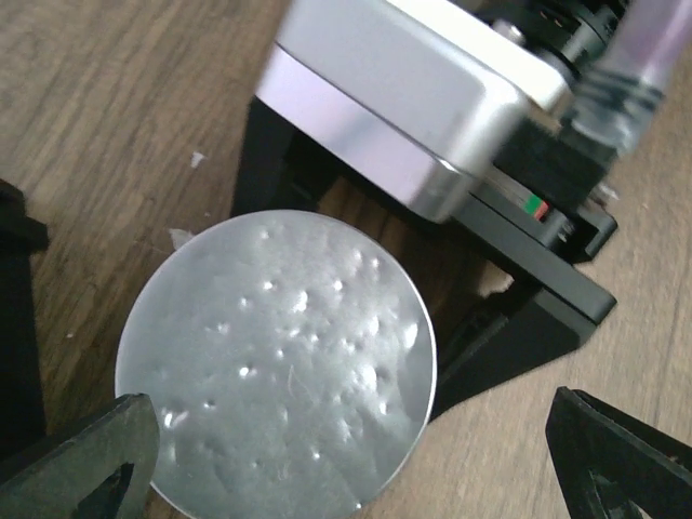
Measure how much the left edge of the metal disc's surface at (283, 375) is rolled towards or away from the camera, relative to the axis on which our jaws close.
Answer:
3 degrees towards the camera.
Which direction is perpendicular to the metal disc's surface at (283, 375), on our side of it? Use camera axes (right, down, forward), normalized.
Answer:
[0.03, -0.34, -0.94]
